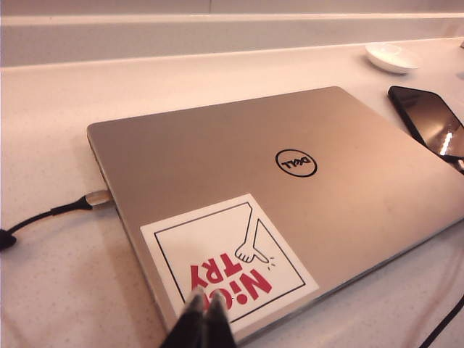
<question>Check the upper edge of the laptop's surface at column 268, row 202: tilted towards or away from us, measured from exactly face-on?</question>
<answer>away</answer>
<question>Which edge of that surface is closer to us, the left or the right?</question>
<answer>left</answer>
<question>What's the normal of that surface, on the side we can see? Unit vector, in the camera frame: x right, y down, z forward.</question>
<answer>[0.15, -0.73, -0.67]</answer>
